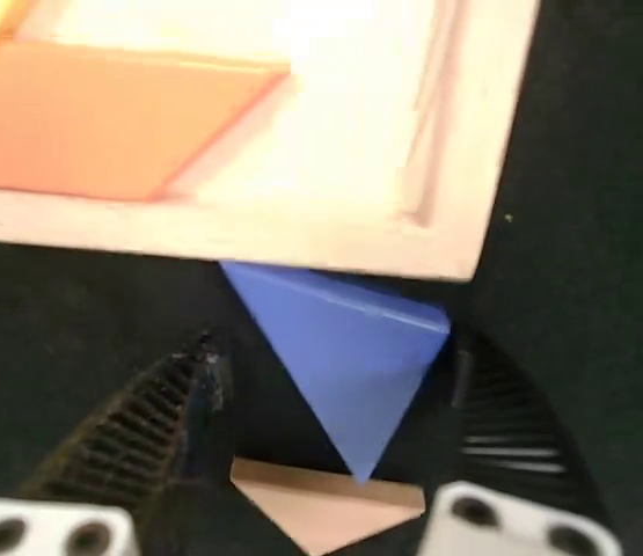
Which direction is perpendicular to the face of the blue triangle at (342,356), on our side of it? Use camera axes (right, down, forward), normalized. x=0.04, y=0.40, z=-0.92
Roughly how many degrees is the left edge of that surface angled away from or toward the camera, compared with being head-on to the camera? 5 deg toward.
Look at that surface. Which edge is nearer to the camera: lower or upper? Upper.
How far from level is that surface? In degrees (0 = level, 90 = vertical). 5 deg.
